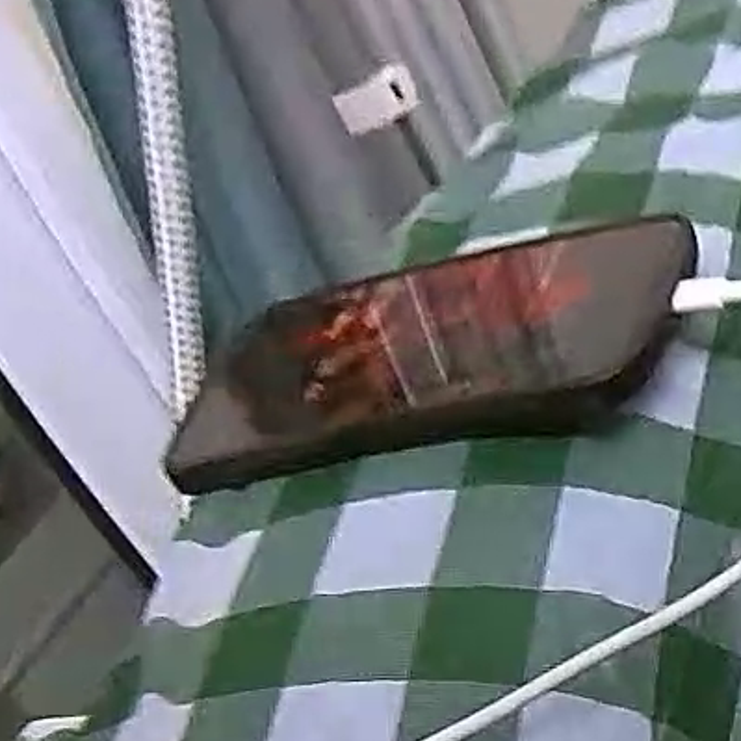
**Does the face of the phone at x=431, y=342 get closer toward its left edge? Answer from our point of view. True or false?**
False

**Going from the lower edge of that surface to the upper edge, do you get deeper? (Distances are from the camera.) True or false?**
True

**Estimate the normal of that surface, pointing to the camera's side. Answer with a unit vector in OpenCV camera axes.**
x=-0.44, y=-0.76, z=-0.48

